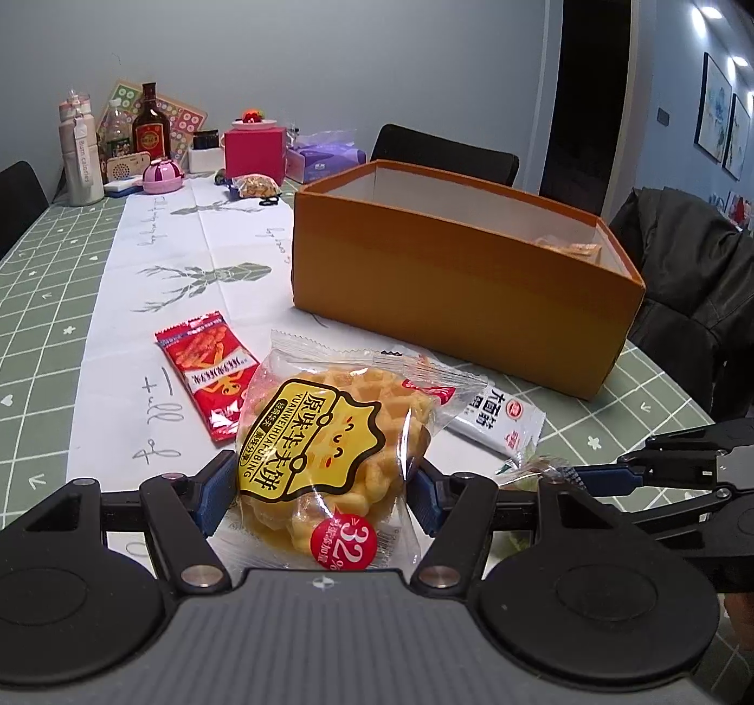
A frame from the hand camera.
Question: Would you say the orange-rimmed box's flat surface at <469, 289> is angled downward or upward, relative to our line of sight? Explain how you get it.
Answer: Normal (right, down, forward): (-0.33, 0.52, -0.79)
Result: Down.

